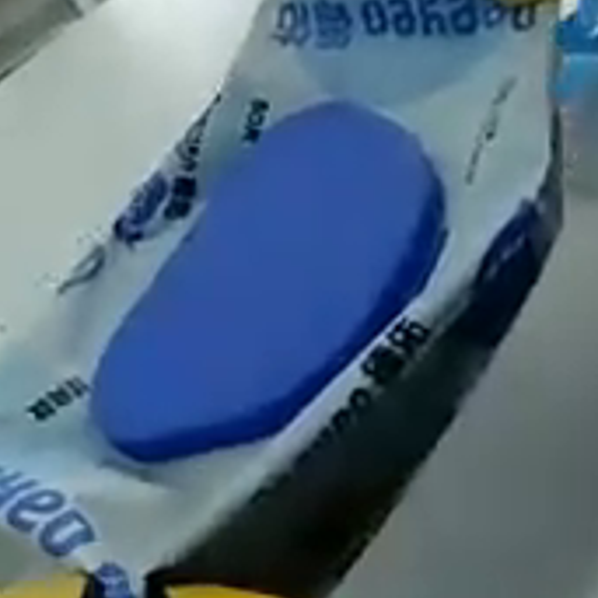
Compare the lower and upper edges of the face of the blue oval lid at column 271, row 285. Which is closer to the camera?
Lower
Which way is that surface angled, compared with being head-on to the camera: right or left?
Left
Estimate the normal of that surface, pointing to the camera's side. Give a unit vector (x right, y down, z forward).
[-0.44, -0.65, -0.61]
